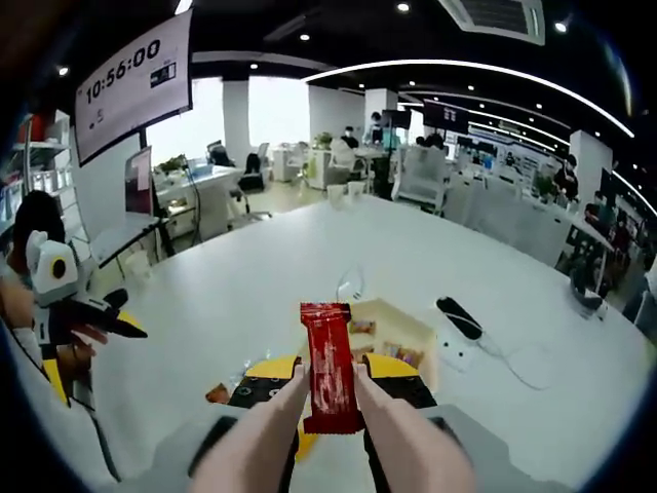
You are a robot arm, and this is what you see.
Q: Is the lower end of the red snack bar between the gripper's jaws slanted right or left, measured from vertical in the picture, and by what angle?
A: 4 degrees right
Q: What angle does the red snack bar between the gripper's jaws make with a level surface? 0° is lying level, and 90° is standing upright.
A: 0 degrees
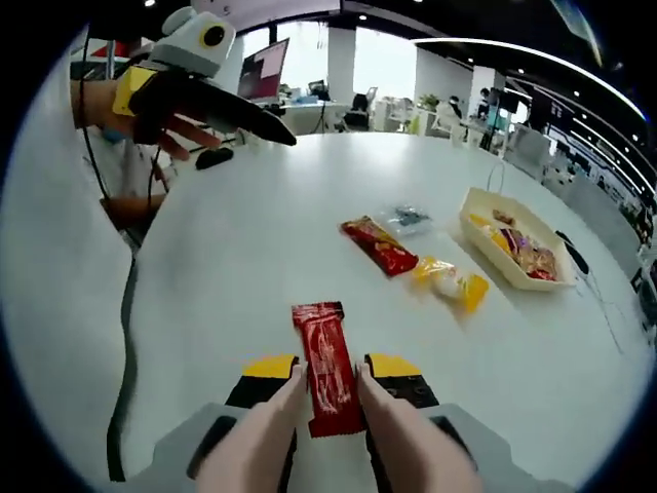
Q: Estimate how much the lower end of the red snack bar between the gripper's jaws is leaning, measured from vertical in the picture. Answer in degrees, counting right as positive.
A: 13
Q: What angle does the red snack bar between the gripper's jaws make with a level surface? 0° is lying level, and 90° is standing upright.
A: 1 degree
